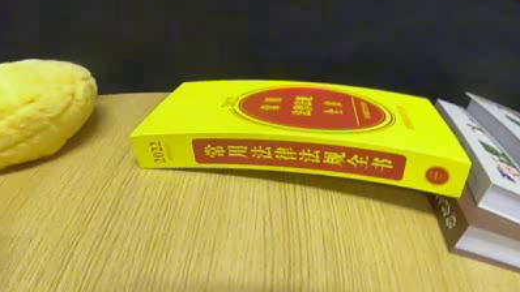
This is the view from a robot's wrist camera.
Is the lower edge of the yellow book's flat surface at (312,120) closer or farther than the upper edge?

closer

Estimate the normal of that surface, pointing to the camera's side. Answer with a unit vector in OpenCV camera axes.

(-0.05, -0.88, -0.48)

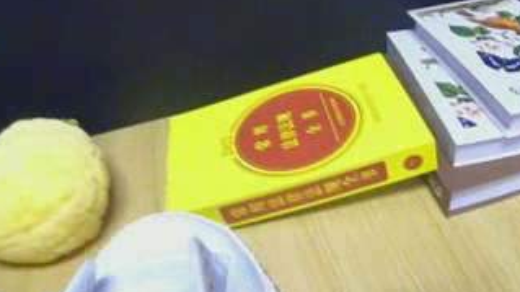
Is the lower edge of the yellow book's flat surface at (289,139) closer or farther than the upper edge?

closer

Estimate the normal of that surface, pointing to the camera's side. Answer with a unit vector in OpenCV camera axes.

(-0.30, -0.70, -0.64)

